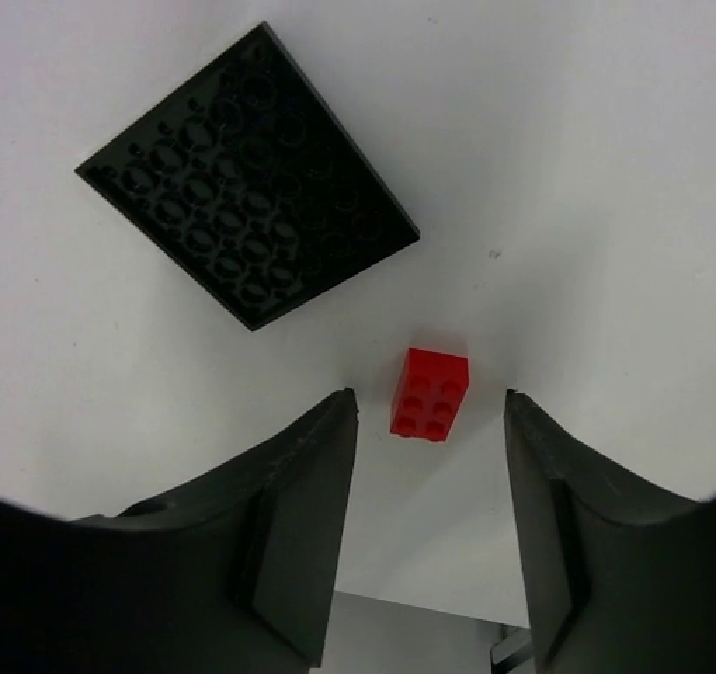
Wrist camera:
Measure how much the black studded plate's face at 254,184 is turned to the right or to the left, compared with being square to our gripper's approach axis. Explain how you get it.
Normal (right, down, forward): (-0.11, 0.63, -0.77)
Fingers: (0.10, -0.76, 0.64)
Result: 1 degree to the right
